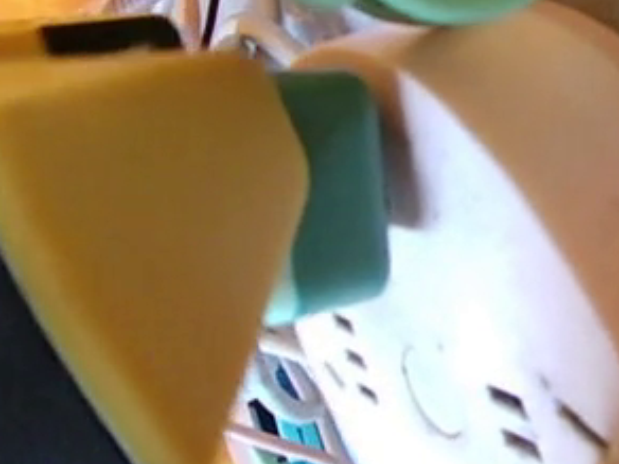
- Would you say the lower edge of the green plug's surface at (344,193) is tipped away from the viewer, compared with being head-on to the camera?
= yep
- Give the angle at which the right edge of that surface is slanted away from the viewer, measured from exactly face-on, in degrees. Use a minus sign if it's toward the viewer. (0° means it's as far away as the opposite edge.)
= 37
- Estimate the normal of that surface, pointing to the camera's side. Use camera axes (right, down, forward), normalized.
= x=0.55, y=0.32, z=-0.77
